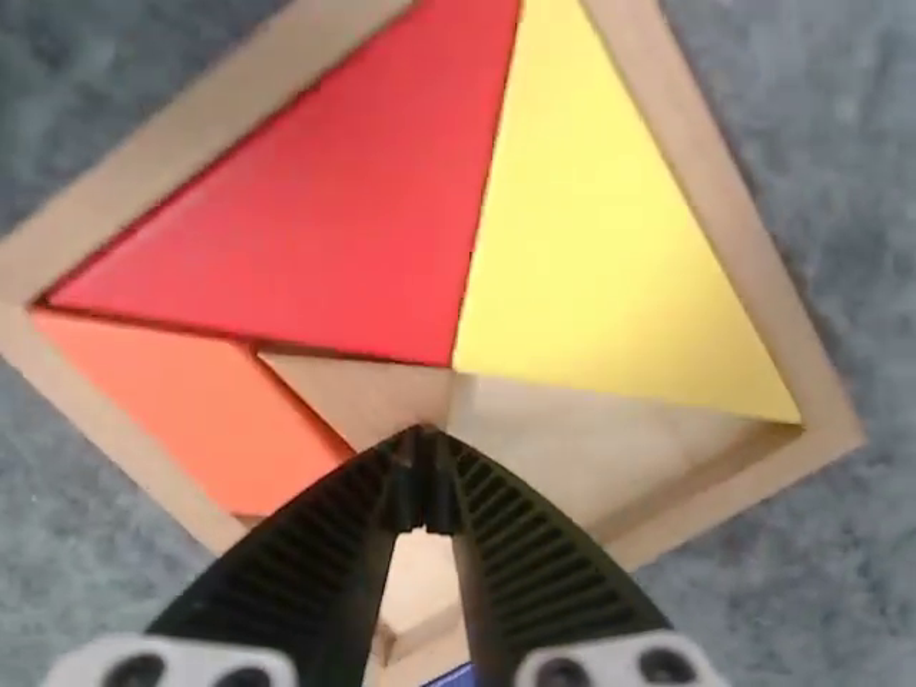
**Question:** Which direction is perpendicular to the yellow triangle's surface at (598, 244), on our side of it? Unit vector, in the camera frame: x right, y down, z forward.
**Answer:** [0.00, 0.37, -0.93]

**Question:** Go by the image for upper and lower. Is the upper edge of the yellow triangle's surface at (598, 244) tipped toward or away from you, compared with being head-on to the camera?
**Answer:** toward

